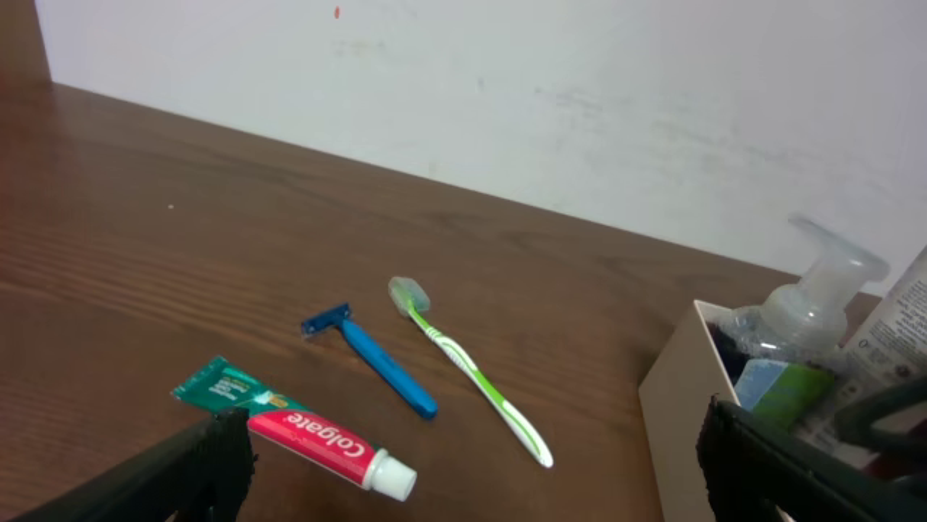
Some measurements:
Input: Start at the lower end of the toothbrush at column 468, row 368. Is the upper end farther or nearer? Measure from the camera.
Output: farther
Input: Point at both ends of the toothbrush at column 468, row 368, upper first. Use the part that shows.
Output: column 389, row 281 and column 554, row 462
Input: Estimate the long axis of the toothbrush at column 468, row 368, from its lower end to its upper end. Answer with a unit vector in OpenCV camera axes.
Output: x=-0.60, y=-0.54, z=0.59
